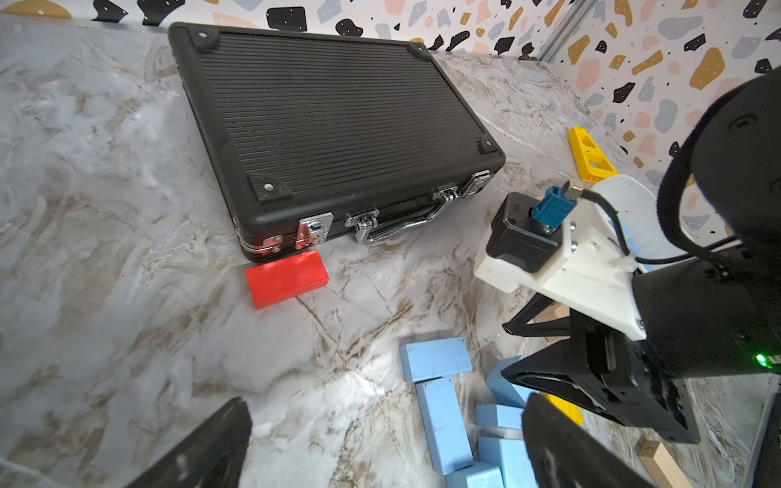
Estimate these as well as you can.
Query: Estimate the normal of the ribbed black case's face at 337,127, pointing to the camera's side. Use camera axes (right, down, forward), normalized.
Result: (0.35, -0.47, -0.81)
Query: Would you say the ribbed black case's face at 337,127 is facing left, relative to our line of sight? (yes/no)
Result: no
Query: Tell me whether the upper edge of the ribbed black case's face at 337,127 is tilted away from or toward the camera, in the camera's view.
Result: away
